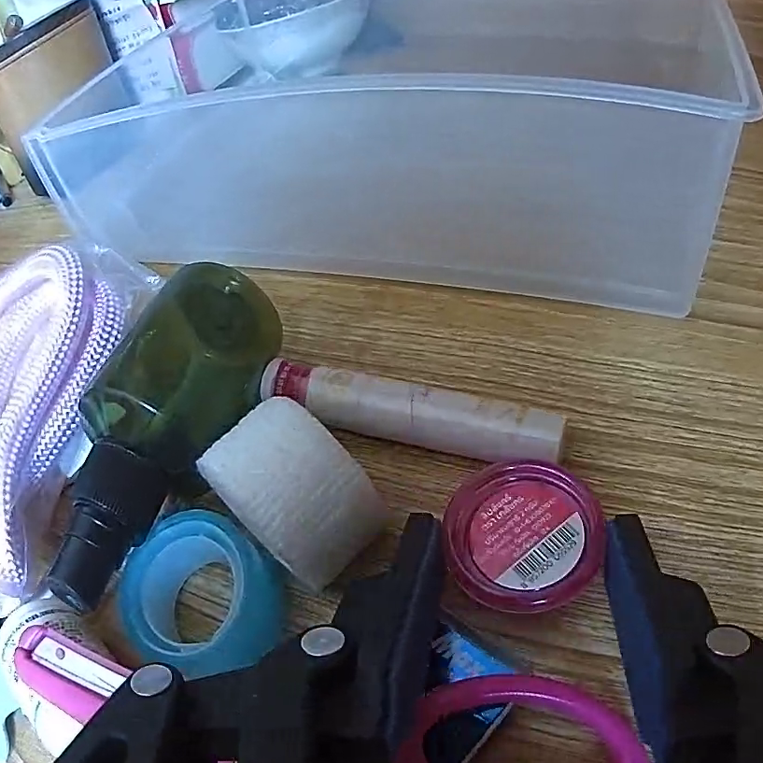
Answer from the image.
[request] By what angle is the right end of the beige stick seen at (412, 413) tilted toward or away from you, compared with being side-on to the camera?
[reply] Toward by 22 deg
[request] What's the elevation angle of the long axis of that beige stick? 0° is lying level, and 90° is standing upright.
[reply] 1 deg
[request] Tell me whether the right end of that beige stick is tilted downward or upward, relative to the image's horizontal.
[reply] Down
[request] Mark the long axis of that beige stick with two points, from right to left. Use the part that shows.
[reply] (564, 447) and (261, 377)
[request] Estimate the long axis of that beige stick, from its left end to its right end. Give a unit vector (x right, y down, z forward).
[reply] (0.89, 0.19, -0.40)
